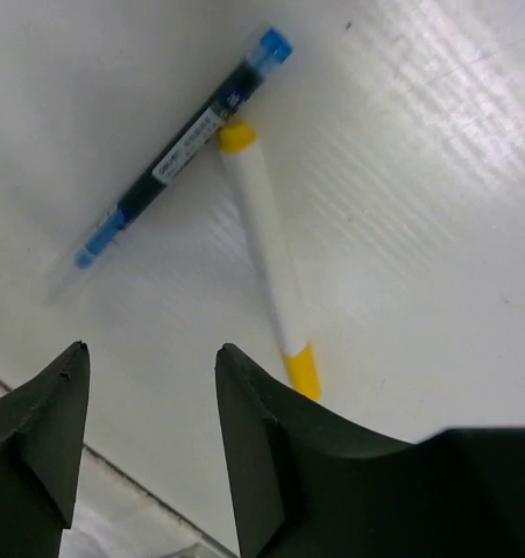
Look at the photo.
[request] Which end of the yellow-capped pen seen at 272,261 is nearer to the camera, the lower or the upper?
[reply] upper
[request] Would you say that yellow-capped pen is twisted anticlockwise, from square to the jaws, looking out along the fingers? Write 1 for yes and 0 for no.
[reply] 1
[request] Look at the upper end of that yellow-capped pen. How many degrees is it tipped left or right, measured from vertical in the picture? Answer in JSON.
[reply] {"direction": "left", "degrees": 16}
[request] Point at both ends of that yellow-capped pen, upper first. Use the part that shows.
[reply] 233,122 and 311,400
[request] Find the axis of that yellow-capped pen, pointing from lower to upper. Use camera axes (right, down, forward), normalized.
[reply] x=-0.25, y=-0.85, z=-0.47
